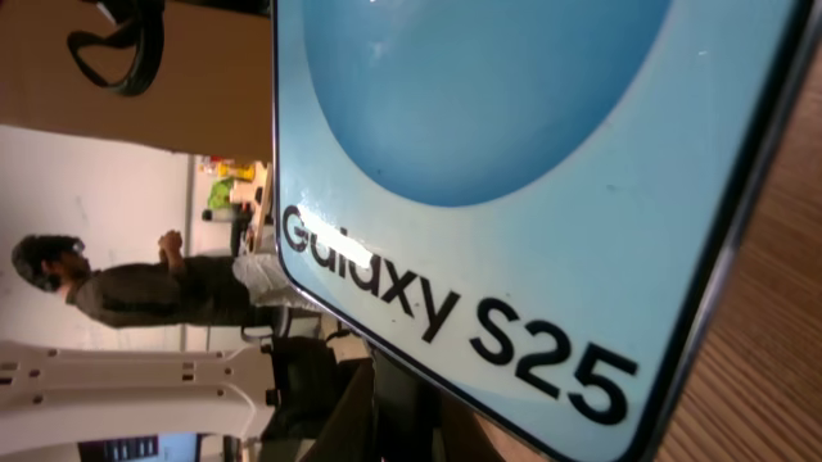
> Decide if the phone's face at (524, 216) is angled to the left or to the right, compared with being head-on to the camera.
Left.
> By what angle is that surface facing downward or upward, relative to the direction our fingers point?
9 degrees up.
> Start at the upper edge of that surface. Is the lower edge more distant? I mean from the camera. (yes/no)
Yes.
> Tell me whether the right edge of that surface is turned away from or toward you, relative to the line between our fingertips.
Toward.
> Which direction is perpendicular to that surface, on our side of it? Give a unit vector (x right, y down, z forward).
x=-0.66, y=0.20, z=-0.73
